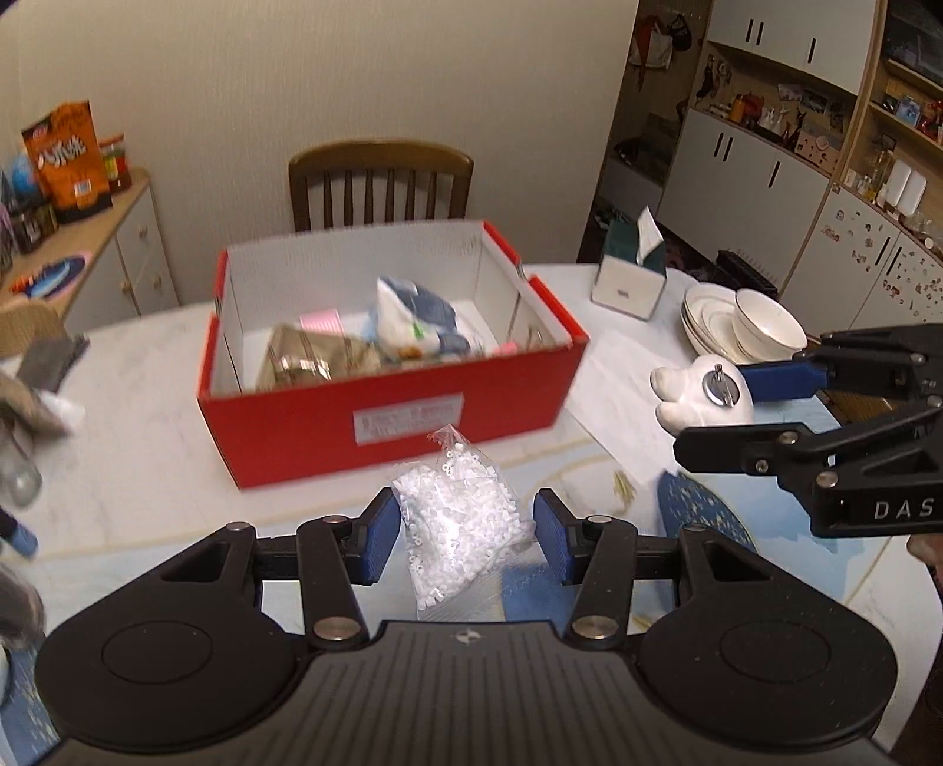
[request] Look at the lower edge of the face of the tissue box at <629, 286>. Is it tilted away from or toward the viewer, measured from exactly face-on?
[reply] Away
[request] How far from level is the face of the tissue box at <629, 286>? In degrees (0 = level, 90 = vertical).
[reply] 90°
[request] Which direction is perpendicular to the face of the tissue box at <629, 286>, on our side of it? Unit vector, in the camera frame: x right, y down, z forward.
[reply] x=-0.35, y=0.63, z=-0.69
